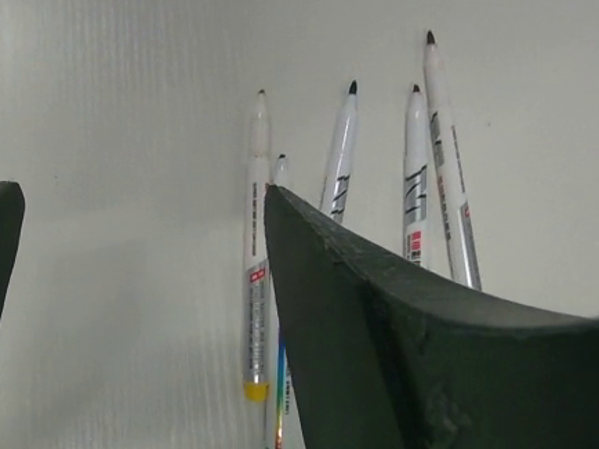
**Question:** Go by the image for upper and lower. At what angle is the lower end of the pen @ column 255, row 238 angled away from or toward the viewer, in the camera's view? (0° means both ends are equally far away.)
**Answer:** 5 deg away

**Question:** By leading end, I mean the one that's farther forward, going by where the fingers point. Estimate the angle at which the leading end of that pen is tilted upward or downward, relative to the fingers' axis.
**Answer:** 35 deg up

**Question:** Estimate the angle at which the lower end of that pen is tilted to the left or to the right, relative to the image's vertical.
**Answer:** 2 deg left

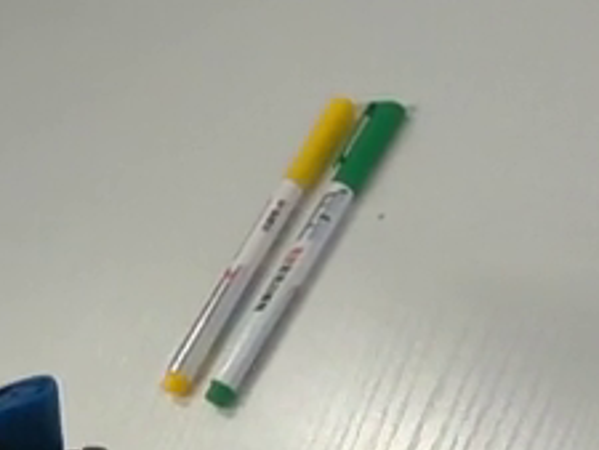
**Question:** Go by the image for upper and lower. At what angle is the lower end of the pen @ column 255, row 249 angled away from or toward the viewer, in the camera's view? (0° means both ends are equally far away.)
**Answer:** 17 deg toward

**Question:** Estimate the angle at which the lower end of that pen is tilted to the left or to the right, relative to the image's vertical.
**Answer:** 32 deg left

